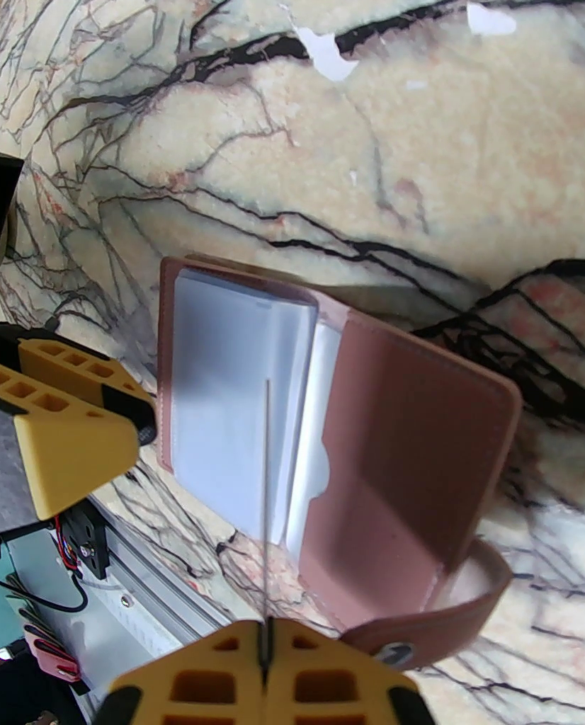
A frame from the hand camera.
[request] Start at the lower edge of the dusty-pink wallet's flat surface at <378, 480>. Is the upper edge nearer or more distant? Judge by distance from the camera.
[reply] nearer
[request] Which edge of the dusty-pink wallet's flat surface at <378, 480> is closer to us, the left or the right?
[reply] the right edge
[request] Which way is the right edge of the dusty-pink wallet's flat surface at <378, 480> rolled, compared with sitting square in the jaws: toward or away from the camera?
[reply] toward the camera
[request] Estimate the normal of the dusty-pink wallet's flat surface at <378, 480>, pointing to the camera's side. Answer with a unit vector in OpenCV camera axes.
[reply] (-0.81, 0.07, -0.59)
